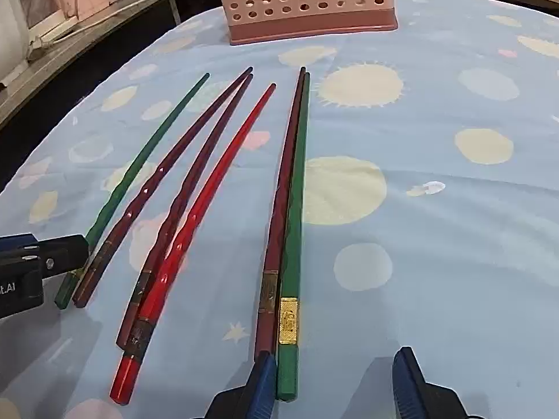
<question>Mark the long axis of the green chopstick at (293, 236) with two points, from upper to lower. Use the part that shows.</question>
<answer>(307, 73) and (285, 400)</answer>
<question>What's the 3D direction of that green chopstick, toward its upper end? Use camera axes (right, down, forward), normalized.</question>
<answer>[0.08, -0.72, 0.69]</answer>
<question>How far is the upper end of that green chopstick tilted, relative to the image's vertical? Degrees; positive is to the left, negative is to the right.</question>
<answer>-4</answer>
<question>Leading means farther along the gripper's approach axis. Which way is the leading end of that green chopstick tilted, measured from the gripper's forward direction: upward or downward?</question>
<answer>up</answer>
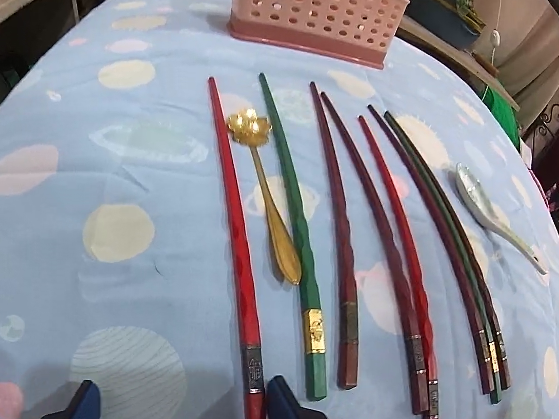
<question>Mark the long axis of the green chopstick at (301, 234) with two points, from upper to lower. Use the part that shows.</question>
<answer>(260, 73) and (317, 400)</answer>
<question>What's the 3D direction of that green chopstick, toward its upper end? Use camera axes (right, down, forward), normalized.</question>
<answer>[-0.12, -0.80, 0.59]</answer>
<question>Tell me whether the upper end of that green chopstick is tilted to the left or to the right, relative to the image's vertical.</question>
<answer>left</answer>
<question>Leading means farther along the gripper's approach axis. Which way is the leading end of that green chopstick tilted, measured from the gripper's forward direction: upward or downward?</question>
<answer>up</answer>
